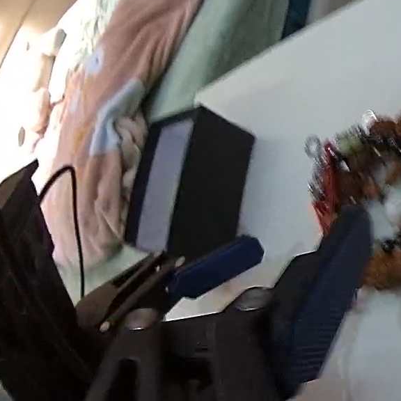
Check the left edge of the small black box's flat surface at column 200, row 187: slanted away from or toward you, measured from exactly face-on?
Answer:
Toward
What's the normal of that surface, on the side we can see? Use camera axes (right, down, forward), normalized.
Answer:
x=0.48, y=-0.01, z=-0.87
